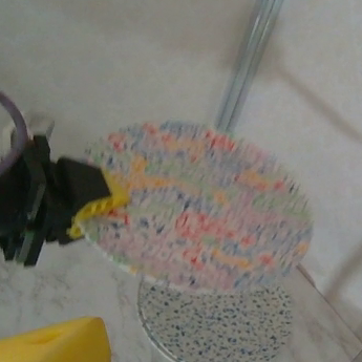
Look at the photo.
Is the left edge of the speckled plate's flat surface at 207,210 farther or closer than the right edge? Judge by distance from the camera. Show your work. Normal (right, down, forward): x=0.19, y=-0.73, z=-0.66
Result: Closer.
